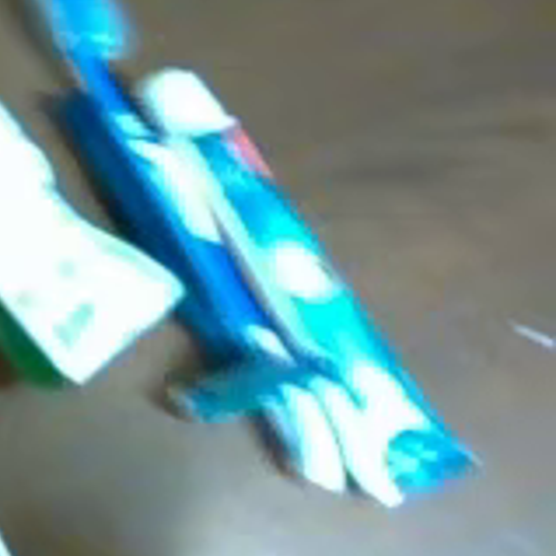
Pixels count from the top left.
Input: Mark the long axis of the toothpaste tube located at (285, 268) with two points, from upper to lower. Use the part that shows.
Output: (160, 72) and (433, 495)
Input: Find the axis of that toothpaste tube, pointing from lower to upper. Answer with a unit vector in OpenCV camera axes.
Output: [-0.44, -0.90, -0.03]
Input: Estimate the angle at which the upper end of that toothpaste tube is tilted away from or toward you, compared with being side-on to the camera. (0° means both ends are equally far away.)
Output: 1° toward.
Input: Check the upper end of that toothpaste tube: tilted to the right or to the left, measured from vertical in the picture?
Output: Left.
